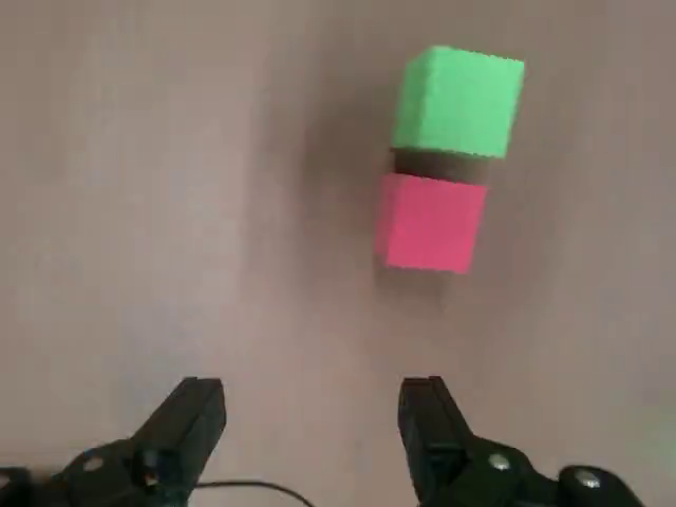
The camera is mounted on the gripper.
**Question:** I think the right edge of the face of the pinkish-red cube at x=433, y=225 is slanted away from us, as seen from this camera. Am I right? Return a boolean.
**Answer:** true

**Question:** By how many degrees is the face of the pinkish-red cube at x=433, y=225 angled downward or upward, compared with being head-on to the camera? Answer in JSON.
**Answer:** {"direction": "down", "degrees": 9}

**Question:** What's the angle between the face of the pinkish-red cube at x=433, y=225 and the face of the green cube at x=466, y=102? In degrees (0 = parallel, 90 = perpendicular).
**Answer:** 0 degrees

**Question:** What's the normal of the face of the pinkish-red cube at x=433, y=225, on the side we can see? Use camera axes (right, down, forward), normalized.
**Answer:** x=0.12, y=0.21, z=-0.97

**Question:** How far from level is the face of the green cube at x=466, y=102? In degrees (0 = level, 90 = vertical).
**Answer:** 1 degree

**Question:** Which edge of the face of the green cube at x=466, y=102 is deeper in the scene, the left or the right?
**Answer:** right

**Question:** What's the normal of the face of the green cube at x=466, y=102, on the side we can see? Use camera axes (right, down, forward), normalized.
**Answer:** x=0.12, y=0.22, z=-0.97

